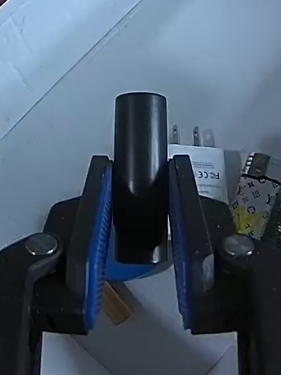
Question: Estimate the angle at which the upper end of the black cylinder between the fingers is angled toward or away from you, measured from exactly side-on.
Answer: Away from me by 1 degree.

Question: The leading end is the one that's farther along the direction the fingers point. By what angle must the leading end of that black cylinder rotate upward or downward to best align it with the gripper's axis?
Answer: Turn it downward by 58 degrees.

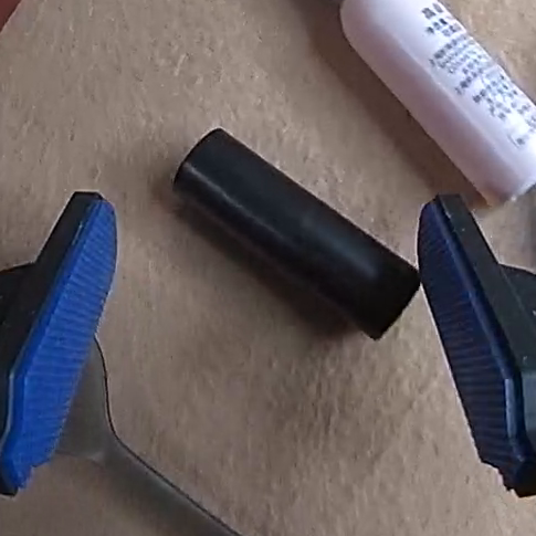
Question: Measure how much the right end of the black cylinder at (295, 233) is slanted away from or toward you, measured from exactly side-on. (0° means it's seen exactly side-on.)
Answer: Toward me by 3 degrees.

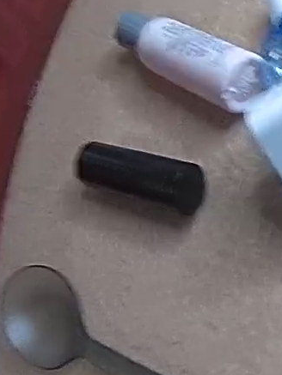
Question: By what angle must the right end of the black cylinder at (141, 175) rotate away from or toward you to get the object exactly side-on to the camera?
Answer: Turn it away from me by 39 degrees.

